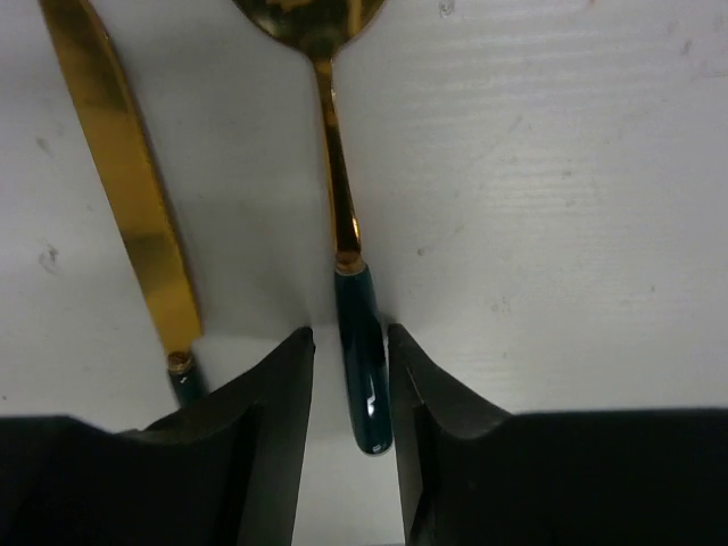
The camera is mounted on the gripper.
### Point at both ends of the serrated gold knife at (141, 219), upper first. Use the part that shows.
(73, 0) and (198, 399)

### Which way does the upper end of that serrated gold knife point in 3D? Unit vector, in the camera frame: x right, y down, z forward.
x=-0.01, y=-0.84, z=-0.54

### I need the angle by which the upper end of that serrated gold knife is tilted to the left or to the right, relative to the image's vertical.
17 degrees left

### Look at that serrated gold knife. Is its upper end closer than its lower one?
yes

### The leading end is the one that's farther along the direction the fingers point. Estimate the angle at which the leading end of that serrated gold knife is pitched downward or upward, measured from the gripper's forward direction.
73 degrees up

